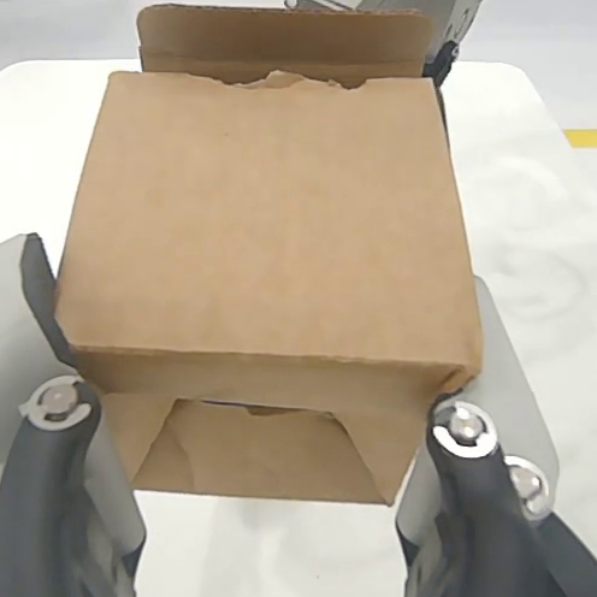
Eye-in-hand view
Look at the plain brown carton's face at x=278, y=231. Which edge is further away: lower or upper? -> The upper edge
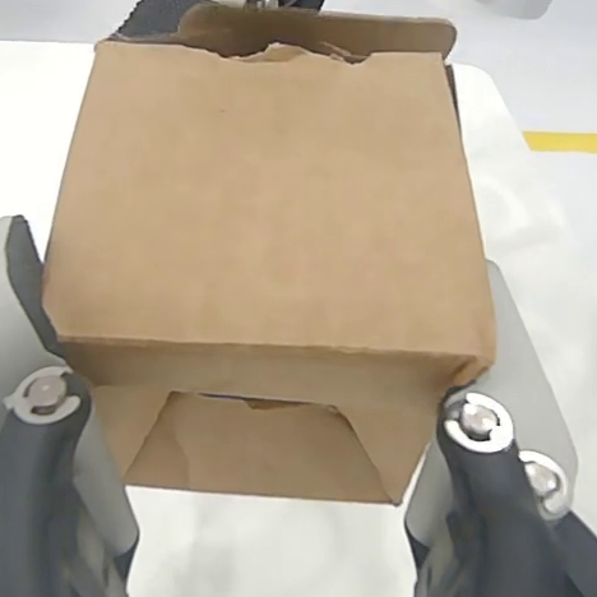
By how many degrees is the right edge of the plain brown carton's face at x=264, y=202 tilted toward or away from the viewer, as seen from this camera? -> 0°
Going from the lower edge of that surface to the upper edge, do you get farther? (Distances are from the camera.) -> Yes
